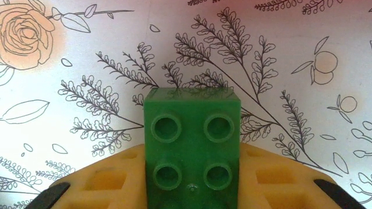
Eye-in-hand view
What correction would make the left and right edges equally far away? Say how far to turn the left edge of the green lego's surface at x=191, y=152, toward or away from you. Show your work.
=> Normal (right, down, forward): [-0.02, 0.28, -0.96]
Result: 0°
